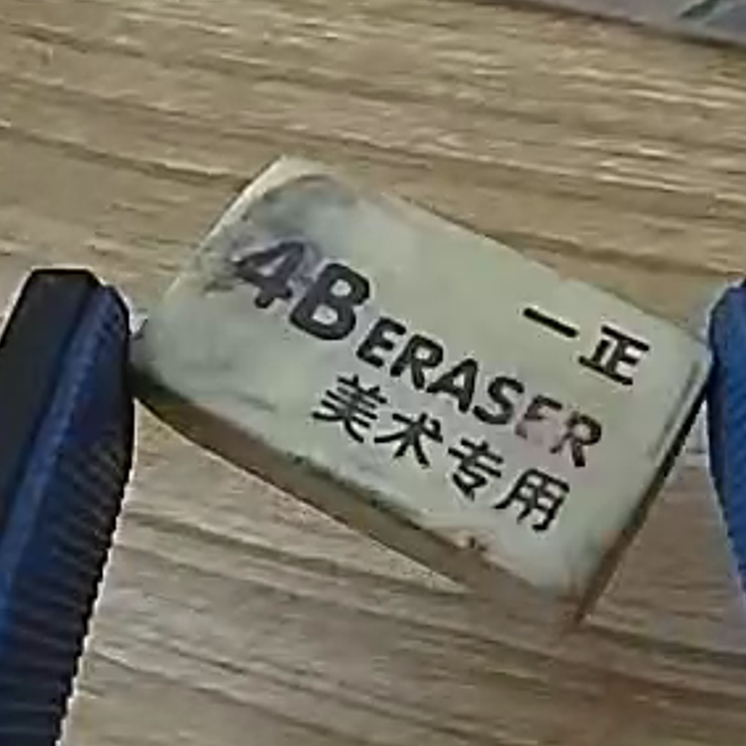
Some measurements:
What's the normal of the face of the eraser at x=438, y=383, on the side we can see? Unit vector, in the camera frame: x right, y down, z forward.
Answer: x=-0.06, y=-0.44, z=-0.90
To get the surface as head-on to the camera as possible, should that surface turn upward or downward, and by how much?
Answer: Turn it 26° down.
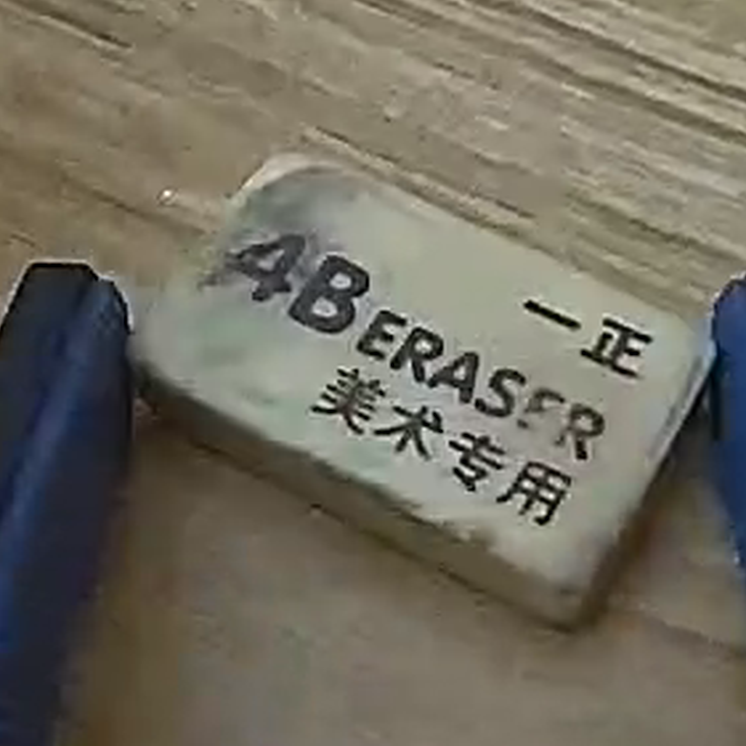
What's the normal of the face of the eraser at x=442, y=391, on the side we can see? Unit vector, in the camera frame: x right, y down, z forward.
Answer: x=-0.09, y=-0.31, z=-0.95
